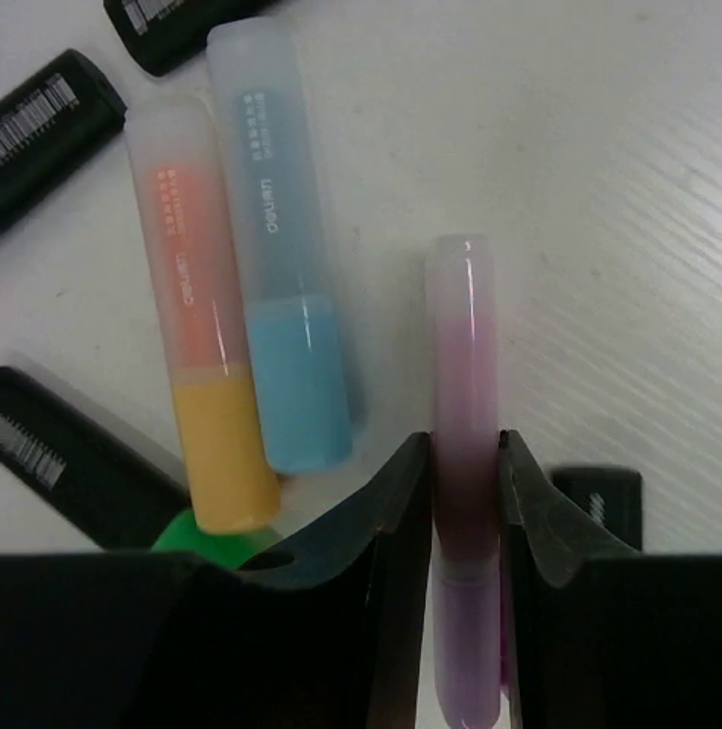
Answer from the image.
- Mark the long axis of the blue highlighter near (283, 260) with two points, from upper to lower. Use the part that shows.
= (249, 18) and (314, 470)
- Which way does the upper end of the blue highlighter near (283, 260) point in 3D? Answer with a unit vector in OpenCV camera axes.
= (-0.14, -0.99, 0.05)
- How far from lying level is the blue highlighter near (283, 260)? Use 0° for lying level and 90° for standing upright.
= 6 degrees
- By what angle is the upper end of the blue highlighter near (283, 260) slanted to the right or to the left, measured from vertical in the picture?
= To the left by 8 degrees
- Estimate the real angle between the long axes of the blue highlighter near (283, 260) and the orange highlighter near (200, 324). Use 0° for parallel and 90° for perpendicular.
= 3 degrees
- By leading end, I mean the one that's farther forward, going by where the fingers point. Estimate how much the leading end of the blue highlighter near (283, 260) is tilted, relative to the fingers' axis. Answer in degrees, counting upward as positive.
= 39
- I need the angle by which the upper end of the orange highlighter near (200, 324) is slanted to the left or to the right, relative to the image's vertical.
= To the left by 9 degrees
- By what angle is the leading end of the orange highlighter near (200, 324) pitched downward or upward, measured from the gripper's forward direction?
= Upward by 42 degrees
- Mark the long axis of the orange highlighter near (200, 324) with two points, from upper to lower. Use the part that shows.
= (166, 95) and (234, 534)
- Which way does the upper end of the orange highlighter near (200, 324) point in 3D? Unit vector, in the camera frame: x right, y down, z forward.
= (-0.14, -0.99, 0.00)
